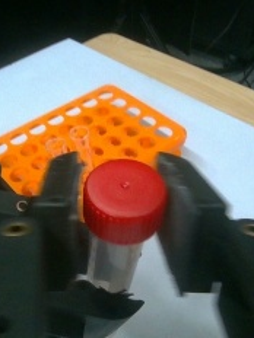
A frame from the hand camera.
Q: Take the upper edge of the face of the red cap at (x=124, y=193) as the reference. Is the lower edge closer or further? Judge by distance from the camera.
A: Closer.
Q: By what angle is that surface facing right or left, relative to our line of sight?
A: Right by 10 degrees.
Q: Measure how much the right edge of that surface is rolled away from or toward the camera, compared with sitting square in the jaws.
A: Away by 2 degrees.
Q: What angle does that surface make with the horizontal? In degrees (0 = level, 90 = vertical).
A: 8 degrees.
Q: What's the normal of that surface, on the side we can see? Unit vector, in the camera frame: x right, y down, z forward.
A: (0.13, -0.69, -0.71)
